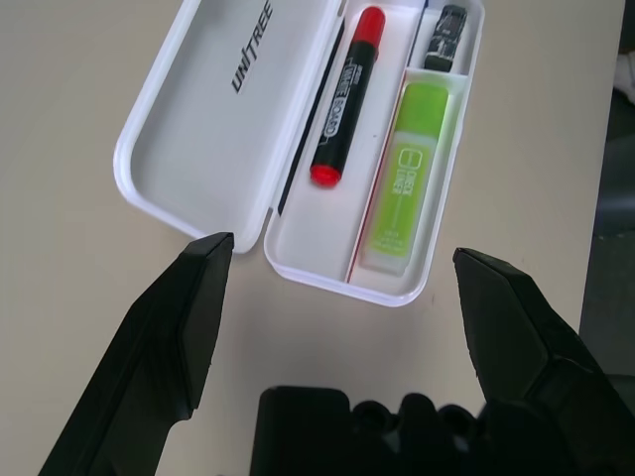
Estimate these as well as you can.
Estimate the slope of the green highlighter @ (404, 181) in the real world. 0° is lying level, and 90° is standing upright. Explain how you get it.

Ends: lower (380, 271); upper (431, 84)
Axis, upper to lower (right, down, forward): (-0.30, 0.92, -0.25)
Up: (-0.14, -0.31, -0.94)
Result: 0 deg

